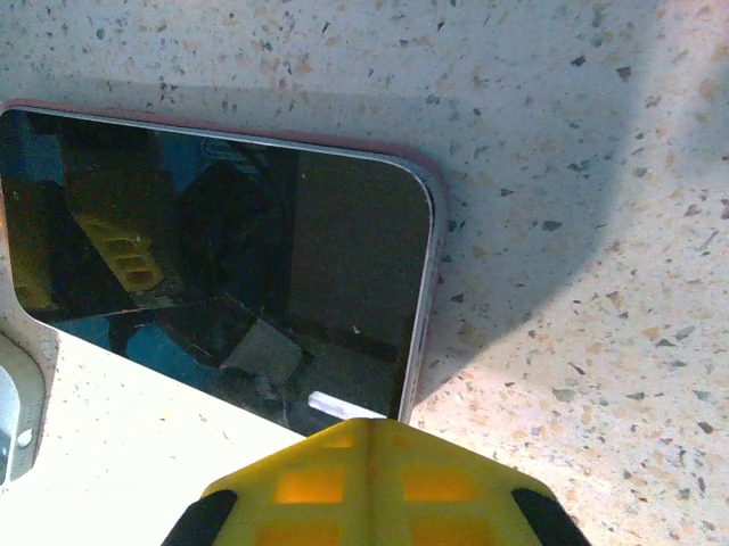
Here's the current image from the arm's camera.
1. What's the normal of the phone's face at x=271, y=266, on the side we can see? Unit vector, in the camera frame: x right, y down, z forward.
x=-0.42, y=0.24, z=-0.87
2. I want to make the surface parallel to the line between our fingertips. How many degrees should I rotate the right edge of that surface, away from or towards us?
turn it away from us by 24°
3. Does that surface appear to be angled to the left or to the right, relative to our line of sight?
to the left
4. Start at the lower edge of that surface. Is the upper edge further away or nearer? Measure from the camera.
nearer
